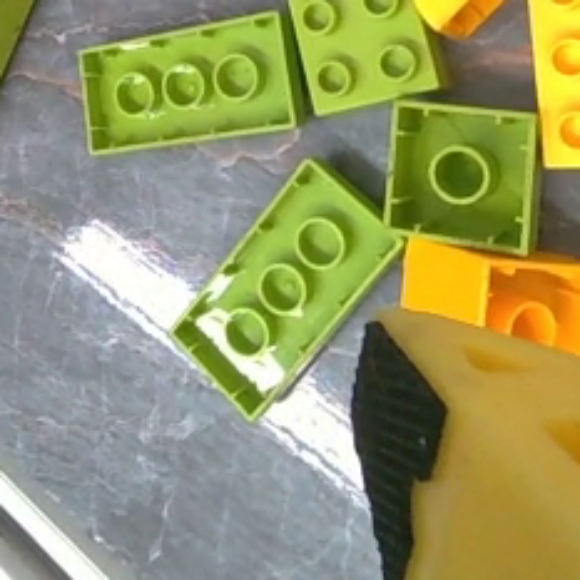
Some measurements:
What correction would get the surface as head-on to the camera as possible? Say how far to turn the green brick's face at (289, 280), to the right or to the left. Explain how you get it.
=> Normal (right, down, forward): x=-0.37, y=0.15, z=-0.92
Result: Turn it to the right by 22°
